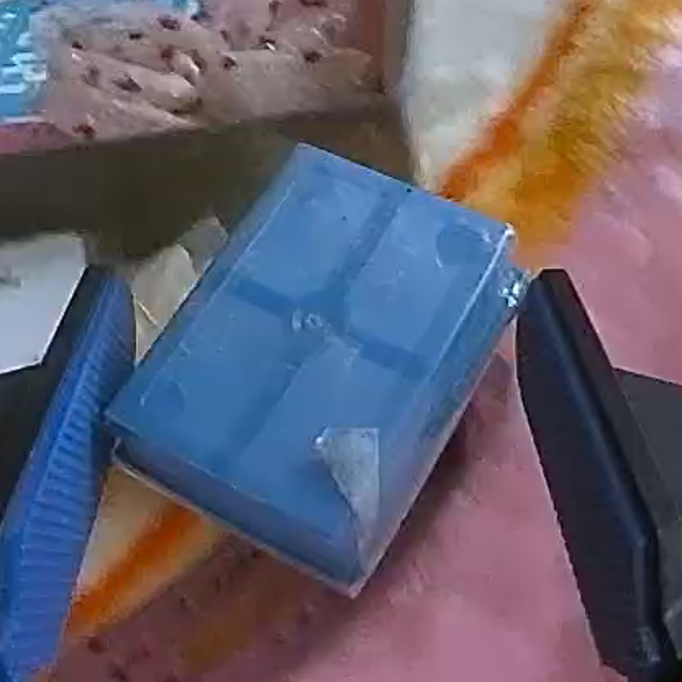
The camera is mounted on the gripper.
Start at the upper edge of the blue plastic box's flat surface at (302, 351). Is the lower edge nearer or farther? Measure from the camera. Nearer
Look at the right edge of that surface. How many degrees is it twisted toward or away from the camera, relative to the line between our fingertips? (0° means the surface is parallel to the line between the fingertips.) Toward the camera by 3 degrees
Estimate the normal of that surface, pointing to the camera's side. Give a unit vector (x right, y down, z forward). [-0.03, -0.41, -0.91]
